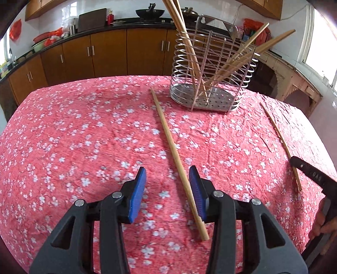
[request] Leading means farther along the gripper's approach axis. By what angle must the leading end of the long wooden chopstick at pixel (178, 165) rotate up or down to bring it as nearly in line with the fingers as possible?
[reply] Turn it 36 degrees down
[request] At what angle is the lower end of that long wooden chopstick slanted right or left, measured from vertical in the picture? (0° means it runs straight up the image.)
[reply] 19 degrees right
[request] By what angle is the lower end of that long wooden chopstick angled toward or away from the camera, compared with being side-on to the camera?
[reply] 36 degrees toward the camera
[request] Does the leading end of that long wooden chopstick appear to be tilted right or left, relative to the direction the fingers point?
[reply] Left
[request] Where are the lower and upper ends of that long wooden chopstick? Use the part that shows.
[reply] (205, 241) and (151, 87)
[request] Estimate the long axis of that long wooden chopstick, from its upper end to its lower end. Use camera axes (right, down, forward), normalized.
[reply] (0.27, 0.76, -0.59)
